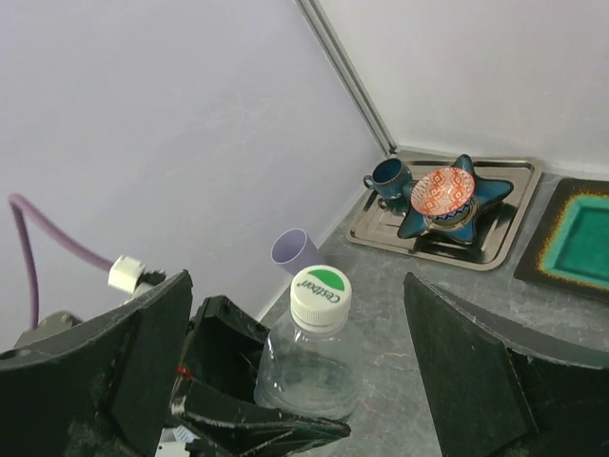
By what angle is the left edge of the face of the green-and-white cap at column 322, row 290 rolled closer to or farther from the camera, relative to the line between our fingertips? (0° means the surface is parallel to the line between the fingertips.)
1° closer to the camera.
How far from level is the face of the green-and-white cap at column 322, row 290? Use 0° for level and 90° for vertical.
36°.
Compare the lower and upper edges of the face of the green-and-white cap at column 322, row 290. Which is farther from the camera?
The upper edge.
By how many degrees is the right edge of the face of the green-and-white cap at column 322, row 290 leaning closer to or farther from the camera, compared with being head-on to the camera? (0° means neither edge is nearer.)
4° farther from the camera.
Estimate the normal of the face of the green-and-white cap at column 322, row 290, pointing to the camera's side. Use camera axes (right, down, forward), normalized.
x=0.03, y=-0.67, z=-0.74
